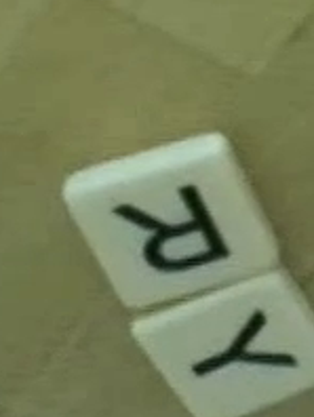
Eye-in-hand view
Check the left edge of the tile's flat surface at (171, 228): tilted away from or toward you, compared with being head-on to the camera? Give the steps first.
Normal (right, down, forward): [-0.13, 0.57, -0.81]
Result: away
